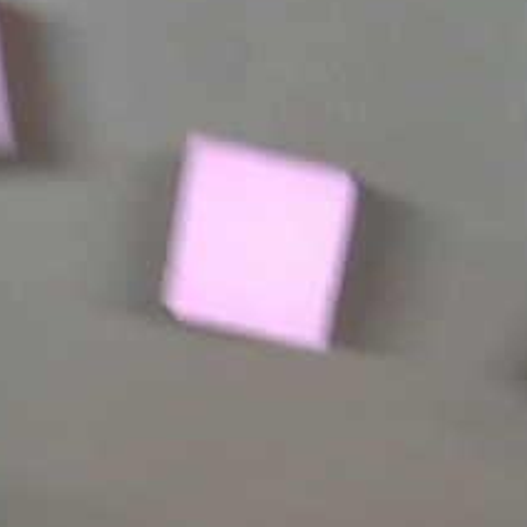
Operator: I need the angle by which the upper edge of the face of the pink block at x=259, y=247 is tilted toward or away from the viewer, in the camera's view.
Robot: 3° toward
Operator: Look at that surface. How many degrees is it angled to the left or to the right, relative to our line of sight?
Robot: 5° left
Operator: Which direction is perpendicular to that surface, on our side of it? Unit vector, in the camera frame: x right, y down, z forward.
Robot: [-0.08, 0.07, -0.99]
